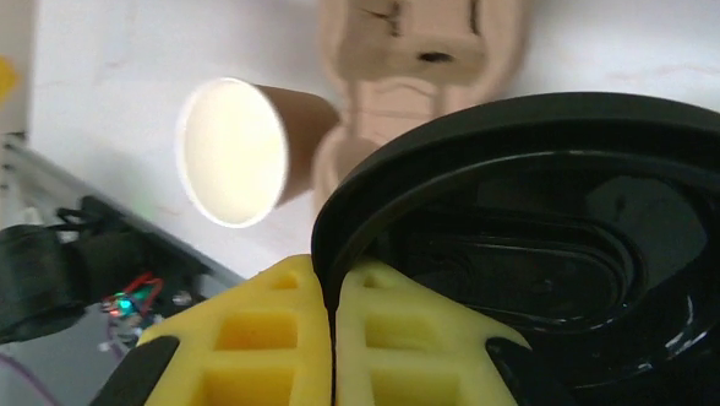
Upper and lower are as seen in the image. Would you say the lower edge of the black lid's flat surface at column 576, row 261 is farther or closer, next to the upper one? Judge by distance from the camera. farther
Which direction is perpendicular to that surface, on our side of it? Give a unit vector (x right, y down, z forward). (-0.13, 0.59, -0.79)
